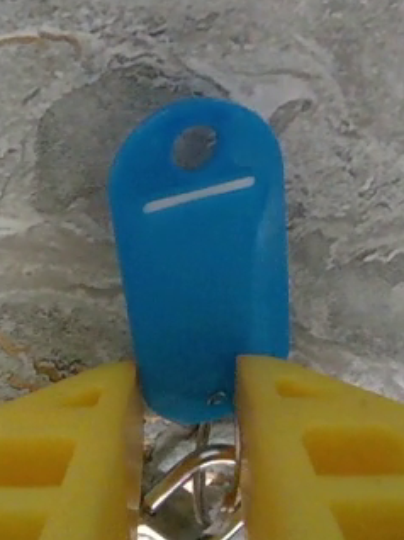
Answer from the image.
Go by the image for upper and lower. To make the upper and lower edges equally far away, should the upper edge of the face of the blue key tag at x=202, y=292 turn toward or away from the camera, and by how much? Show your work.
Normal (right, down, forward): [0.10, 0.49, -0.87]
Result: Turn it away from the camera by 31 degrees

